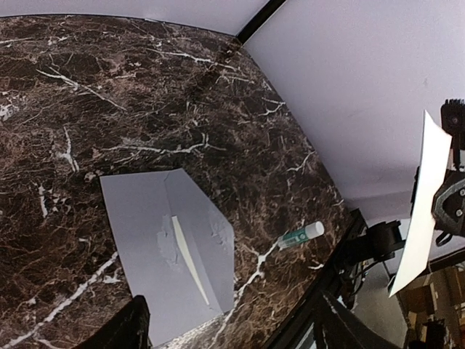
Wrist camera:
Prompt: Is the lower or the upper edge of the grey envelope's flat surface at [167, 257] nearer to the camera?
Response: lower

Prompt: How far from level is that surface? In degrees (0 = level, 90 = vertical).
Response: 1 degree

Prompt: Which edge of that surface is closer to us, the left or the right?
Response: left

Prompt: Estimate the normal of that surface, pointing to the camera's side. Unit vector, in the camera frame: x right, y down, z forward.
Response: [0.61, -0.43, -0.67]

